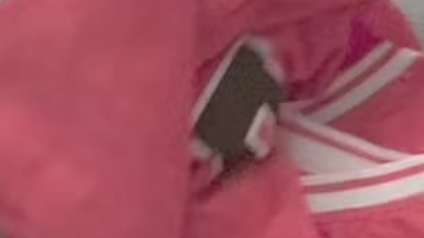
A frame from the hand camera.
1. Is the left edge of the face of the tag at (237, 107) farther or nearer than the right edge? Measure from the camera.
nearer
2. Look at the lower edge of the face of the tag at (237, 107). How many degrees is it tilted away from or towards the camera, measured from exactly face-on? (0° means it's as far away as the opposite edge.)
2 degrees away from the camera
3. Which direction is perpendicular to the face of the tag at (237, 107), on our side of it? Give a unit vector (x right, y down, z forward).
[0.68, 0.04, -0.73]
